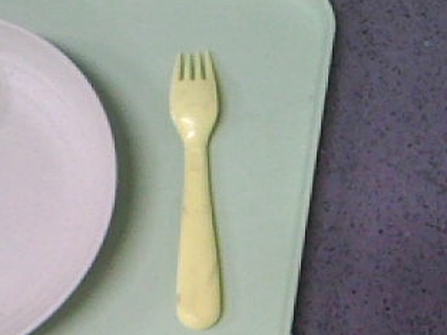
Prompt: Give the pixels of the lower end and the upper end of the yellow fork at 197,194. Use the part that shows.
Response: 199,328 and 194,52

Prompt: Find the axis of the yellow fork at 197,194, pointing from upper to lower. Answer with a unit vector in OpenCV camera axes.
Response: [0.02, 0.91, -0.41]

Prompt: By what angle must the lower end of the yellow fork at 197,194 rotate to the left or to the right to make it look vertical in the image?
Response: turn it 1° left

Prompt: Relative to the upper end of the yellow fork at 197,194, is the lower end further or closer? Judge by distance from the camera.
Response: closer

